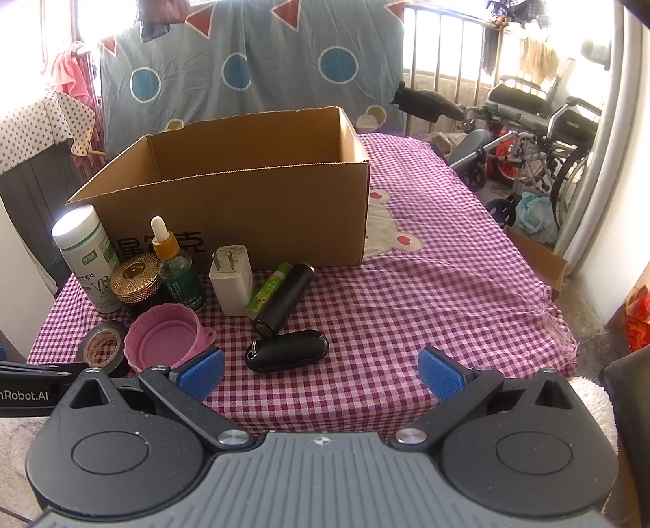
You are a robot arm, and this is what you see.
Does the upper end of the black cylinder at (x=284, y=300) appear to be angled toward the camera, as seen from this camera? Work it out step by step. Ends: upper (x=308, y=265); lower (x=260, y=335)
Axis, lower to upper (right, down, forward): x=0.40, y=-0.62, z=0.68
Result: nope
